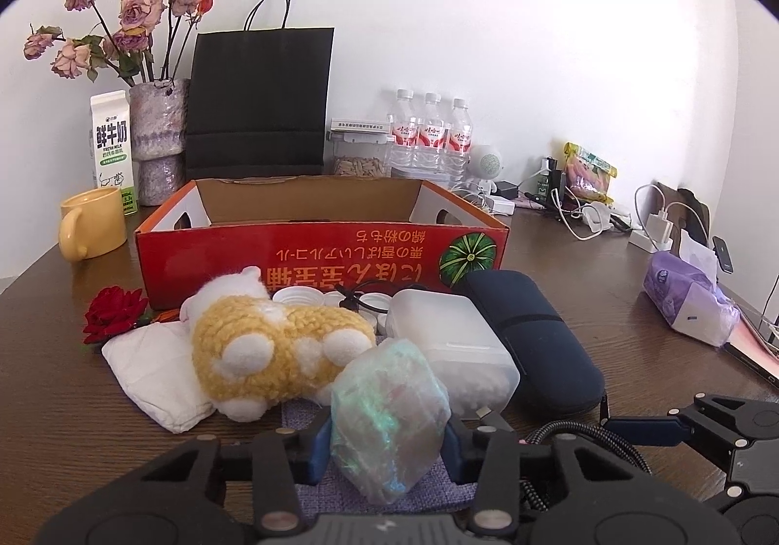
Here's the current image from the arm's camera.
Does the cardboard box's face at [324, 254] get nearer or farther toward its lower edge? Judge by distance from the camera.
farther
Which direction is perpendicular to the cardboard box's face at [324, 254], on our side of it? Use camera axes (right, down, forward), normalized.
(0.27, 0.45, -0.85)
